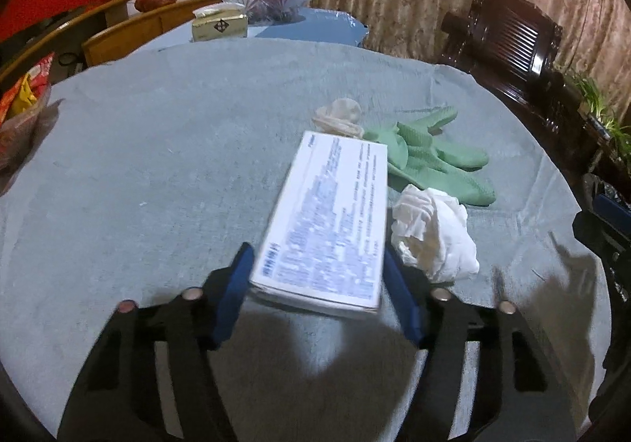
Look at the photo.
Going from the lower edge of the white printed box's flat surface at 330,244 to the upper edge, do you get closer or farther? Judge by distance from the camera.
farther
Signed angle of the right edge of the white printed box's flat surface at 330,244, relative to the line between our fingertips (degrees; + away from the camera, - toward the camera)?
4
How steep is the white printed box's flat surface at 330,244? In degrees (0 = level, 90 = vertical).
1 degree
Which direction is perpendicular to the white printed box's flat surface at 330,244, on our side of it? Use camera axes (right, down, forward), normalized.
(0.08, -0.50, -0.86)
